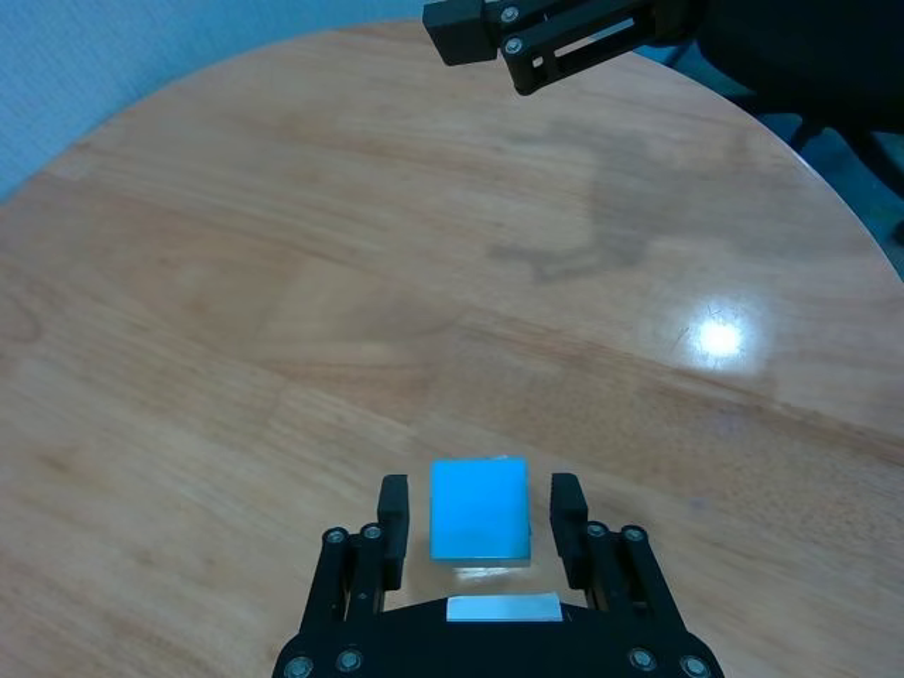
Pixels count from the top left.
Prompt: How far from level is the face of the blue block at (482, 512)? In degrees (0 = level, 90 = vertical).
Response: 8 degrees.

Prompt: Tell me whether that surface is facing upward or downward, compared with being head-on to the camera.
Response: Up.

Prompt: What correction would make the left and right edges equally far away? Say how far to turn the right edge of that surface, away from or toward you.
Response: Turn it 2 degrees away from me.

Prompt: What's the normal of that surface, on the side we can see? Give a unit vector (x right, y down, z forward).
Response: [-0.08, -0.57, -0.82]

